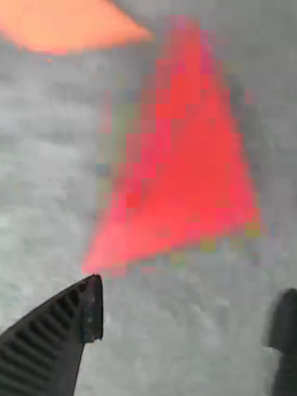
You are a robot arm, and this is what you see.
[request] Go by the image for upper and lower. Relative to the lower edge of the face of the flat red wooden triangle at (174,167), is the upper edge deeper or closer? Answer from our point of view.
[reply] closer
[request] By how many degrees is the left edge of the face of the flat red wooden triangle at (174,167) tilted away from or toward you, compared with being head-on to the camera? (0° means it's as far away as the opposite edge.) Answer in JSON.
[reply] {"direction": "toward", "degrees": 3}
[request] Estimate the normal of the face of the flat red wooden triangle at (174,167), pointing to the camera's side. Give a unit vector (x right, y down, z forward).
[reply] (-0.01, 0.23, -0.97)
